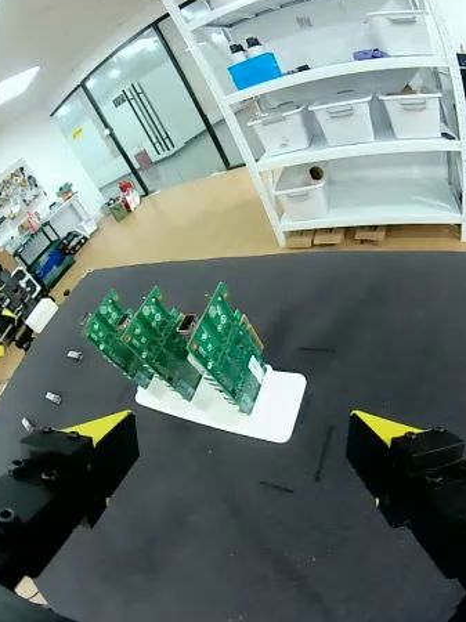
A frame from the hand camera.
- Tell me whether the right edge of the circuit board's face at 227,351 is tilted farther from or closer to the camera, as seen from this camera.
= Farther.
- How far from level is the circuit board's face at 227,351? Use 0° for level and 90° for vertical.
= 89°.
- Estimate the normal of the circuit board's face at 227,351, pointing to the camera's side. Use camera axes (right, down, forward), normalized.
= (0.81, 0.10, -0.57)
